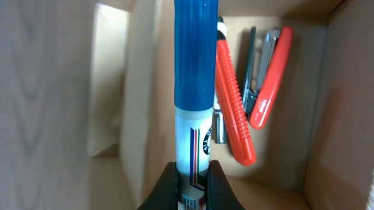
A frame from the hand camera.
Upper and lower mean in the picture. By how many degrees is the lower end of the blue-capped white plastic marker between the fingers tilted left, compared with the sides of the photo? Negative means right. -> 1
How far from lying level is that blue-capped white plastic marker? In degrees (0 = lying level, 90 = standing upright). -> 9°
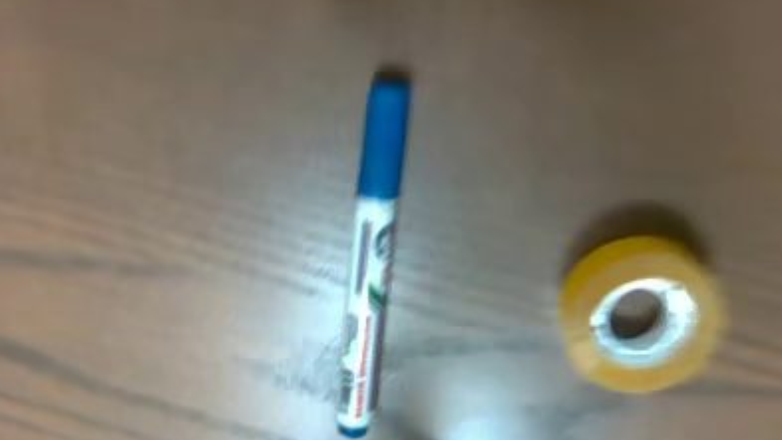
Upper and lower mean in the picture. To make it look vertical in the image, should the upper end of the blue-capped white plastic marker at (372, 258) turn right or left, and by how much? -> turn it left by 6°
